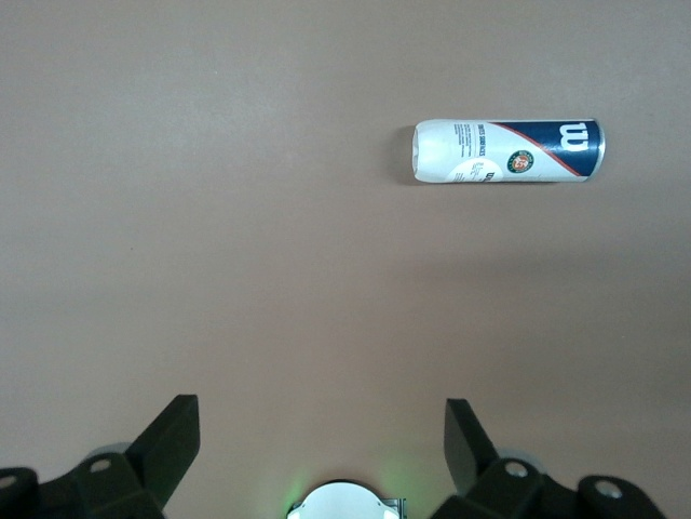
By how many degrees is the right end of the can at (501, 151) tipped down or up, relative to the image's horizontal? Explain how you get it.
Ends: right (603, 152); left (412, 151)
Result: 0°.
